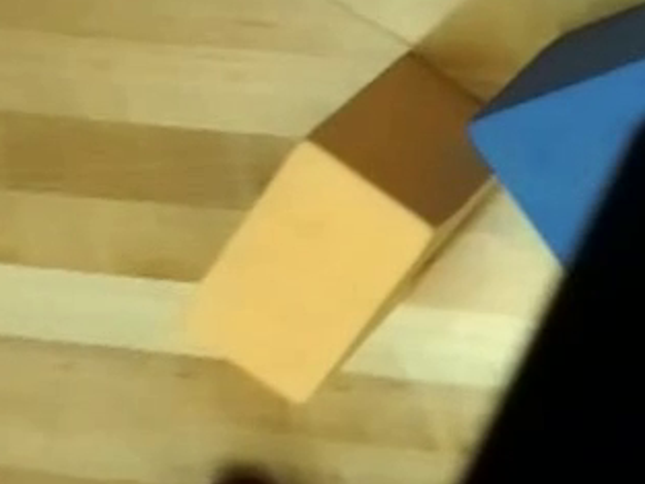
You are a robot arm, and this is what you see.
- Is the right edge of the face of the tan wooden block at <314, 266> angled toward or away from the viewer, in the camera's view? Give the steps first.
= Normal (right, down, forward): x=-0.56, y=0.57, z=-0.61
Result: toward
